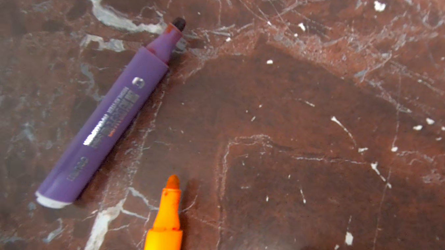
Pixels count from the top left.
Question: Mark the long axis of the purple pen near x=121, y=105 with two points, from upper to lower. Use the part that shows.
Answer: x=184, y=19 and x=48, y=207

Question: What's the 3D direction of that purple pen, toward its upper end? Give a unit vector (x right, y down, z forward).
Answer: [0.59, -0.81, -0.03]

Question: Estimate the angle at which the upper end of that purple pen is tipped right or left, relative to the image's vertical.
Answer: Right by 36°.

